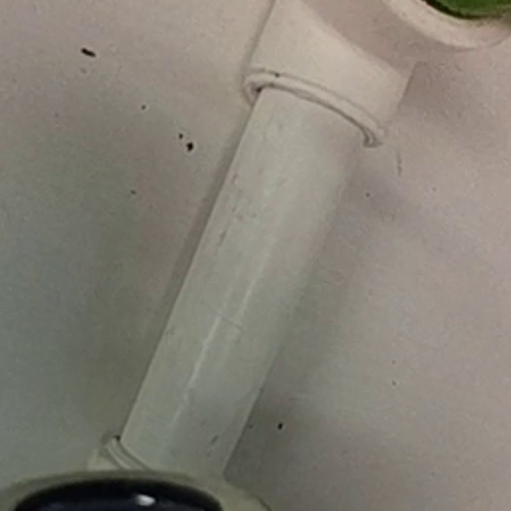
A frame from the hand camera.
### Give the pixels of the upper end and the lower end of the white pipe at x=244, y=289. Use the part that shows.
x=318, y=103 and x=168, y=474

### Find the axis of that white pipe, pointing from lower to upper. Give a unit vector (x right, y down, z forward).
(0.38, -0.93, 0.00)

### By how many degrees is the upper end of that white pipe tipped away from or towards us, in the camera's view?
Towards us by 3°

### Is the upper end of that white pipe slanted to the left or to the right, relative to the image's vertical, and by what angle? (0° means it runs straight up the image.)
To the right by 22°

